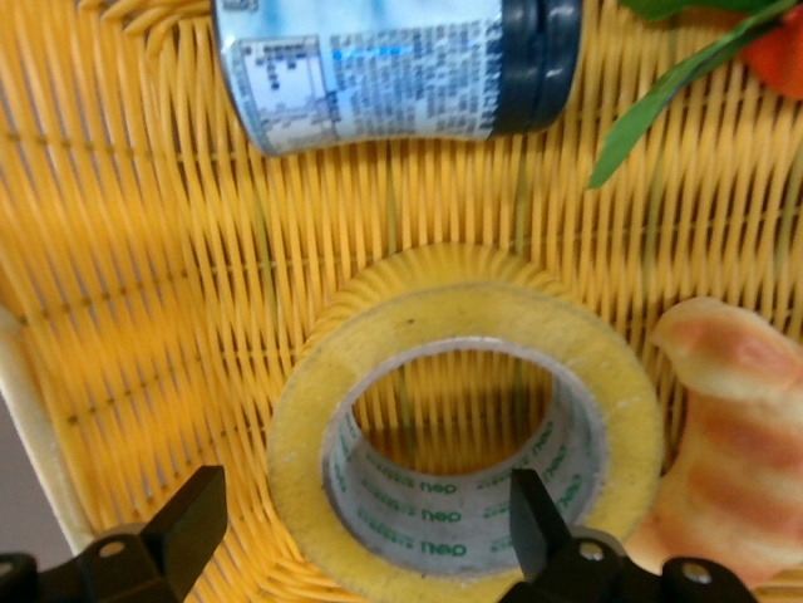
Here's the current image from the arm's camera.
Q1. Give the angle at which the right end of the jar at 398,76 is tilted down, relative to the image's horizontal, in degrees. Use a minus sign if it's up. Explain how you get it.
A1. Ends: right 574,76; left 221,76
Result: 0

